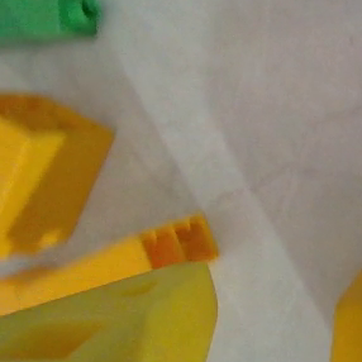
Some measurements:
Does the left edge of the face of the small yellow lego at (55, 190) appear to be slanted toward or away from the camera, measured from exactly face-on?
toward the camera
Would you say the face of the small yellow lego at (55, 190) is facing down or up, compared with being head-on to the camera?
down
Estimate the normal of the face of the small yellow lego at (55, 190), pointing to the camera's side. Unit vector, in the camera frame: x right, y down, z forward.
x=0.85, y=0.41, z=-0.33
